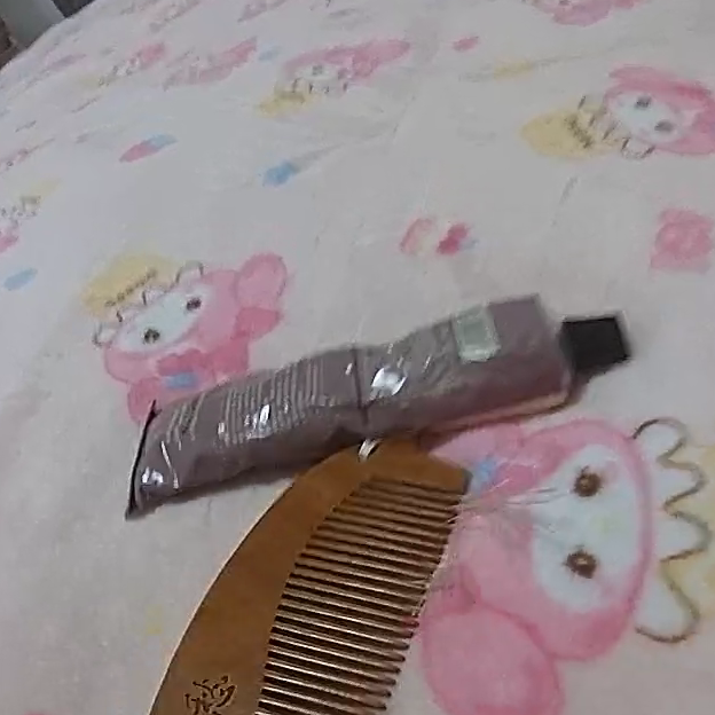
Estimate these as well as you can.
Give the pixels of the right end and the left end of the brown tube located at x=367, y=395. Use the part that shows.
x=626, y=336 and x=111, y=474
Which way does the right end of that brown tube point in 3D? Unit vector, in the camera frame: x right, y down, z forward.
[0.93, -0.28, -0.23]
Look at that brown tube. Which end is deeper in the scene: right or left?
The left end
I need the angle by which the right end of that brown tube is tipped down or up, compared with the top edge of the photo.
15 degrees up
